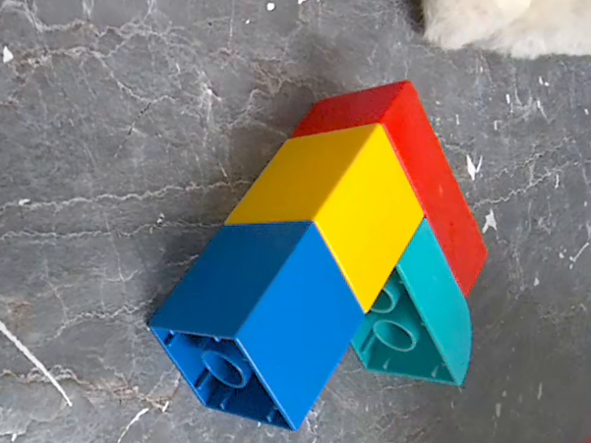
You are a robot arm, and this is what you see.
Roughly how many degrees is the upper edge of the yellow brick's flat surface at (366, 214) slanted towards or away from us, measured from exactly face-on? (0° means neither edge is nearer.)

6 degrees away from us

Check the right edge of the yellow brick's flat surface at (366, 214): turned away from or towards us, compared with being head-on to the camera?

Away from us

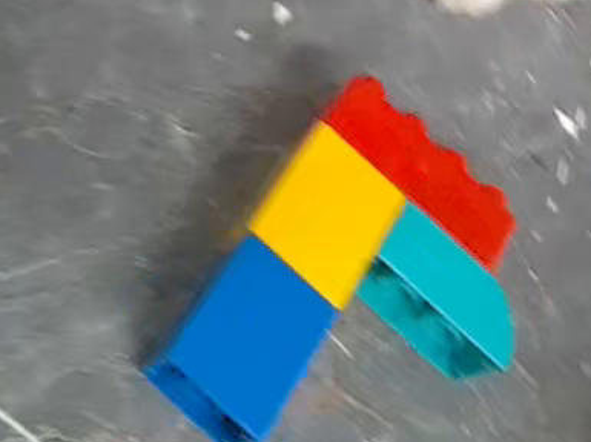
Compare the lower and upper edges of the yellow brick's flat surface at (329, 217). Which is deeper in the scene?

The upper edge

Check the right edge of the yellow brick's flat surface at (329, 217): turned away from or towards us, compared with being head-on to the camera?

Away from us

